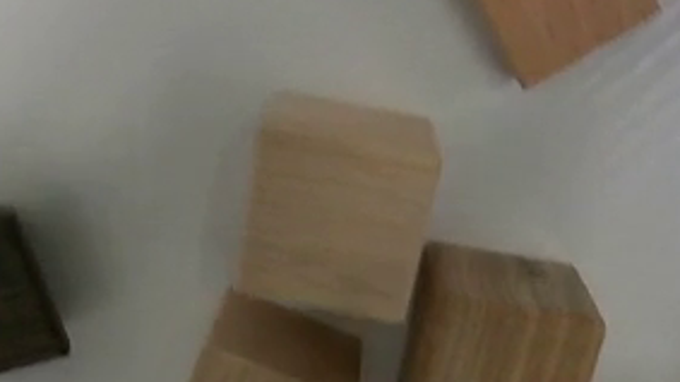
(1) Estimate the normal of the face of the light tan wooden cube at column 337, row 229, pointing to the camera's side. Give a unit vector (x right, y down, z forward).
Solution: [-0.06, 0.25, -0.97]
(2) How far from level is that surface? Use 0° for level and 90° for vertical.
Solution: 1°
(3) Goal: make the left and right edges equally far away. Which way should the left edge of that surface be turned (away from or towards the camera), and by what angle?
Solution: turn it 4° towards the camera
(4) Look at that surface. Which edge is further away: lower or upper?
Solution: lower
